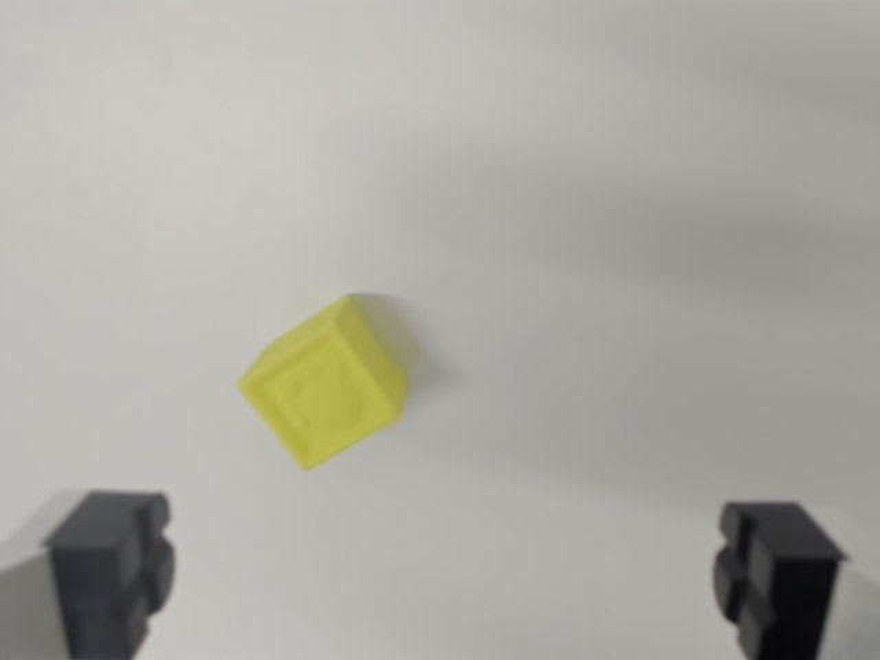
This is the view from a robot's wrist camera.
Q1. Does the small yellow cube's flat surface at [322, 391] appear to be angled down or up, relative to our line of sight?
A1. down

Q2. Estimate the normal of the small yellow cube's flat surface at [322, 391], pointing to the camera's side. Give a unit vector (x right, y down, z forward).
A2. (-0.02, 0.28, -0.96)

